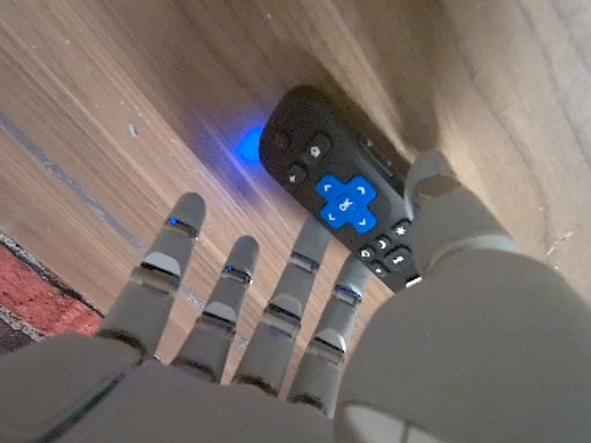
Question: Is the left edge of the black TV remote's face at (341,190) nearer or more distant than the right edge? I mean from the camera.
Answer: More distant.

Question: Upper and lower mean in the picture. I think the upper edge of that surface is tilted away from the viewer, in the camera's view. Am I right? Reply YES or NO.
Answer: NO

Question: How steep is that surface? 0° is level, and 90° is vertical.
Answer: 14°.

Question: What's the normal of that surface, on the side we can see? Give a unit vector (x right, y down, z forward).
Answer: [-0.27, 0.53, -0.80]

